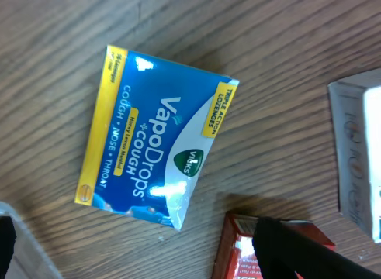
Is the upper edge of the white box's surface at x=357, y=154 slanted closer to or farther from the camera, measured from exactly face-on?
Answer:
Closer to the camera.
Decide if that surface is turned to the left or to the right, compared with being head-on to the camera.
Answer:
To the left.
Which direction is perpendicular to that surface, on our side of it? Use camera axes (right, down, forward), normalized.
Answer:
x=-0.97, y=0.23, z=0.04
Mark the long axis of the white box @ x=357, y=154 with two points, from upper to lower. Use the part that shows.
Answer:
x=356, y=72 and x=360, y=239
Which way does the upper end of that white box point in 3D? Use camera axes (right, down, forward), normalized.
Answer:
x=-0.22, y=-0.90, z=-0.38
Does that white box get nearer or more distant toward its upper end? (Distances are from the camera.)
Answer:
Nearer.
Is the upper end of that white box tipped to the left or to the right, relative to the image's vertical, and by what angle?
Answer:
1° to the left.
